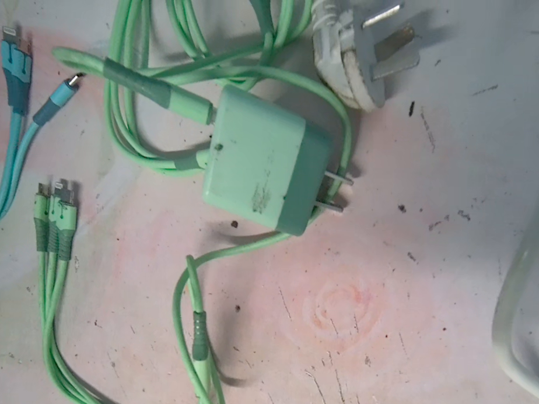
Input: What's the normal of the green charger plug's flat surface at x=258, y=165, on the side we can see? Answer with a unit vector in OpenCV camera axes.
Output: (0.00, 0.22, -0.98)
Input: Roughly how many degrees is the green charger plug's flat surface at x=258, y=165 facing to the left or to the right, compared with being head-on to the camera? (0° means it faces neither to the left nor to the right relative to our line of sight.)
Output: Left by 1 deg.
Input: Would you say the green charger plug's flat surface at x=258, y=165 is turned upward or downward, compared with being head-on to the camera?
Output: Down.
